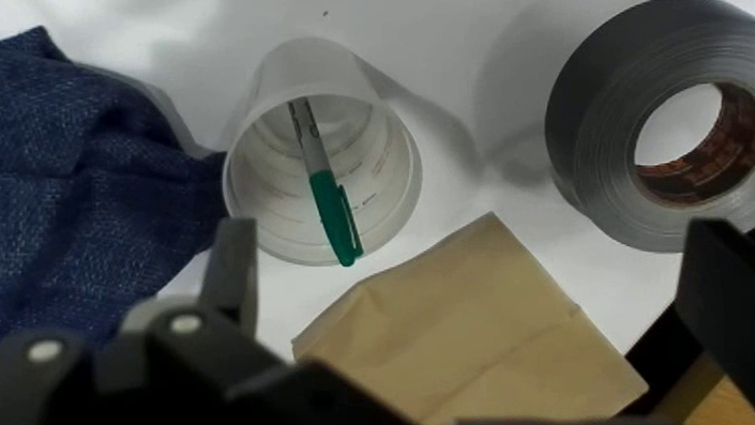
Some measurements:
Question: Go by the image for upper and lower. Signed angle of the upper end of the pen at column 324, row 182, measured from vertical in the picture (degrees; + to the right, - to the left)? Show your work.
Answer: Ends: upper column 295, row 100; lower column 353, row 265
Result: -19

